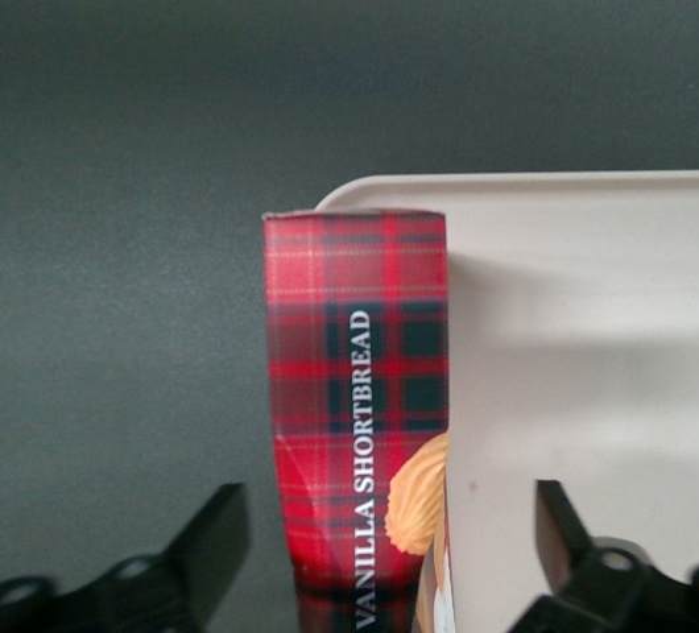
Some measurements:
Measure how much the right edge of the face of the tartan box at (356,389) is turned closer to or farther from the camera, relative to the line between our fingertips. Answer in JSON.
{"direction": "farther", "degrees": 5}
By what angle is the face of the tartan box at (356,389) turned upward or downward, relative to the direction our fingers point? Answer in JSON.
{"direction": "up", "degrees": 9}
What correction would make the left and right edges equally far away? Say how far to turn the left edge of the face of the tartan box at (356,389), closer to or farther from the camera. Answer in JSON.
{"turn": "closer", "degrees": 2}
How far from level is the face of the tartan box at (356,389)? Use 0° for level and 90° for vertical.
3 degrees.
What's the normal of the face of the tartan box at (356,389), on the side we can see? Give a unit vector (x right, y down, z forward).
(-0.06, 0.00, -1.00)
